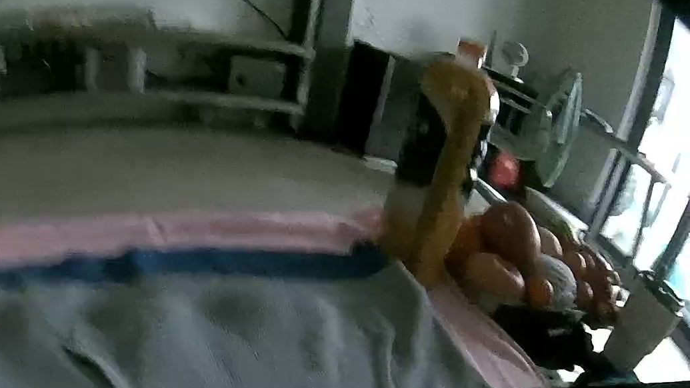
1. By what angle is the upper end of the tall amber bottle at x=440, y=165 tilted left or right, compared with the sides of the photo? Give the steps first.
Ends: upper x=470, y=55; lower x=402, y=275
Result: 17 deg right.
